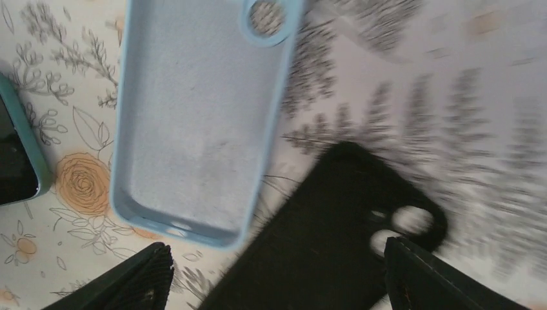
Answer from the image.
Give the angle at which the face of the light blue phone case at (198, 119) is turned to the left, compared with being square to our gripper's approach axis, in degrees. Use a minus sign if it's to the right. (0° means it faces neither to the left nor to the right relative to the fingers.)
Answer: 4
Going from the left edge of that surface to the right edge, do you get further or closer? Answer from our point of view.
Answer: Closer.
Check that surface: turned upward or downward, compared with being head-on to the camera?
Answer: Downward.
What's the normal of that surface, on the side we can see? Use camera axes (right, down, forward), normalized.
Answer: x=-0.10, y=0.26, z=-0.96
